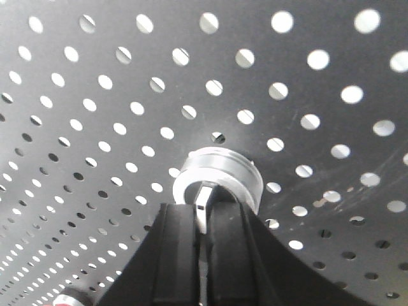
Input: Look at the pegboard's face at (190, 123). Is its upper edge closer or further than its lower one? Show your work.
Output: Normal (right, down, forward): [-0.29, 0.56, -0.78]
Result: closer
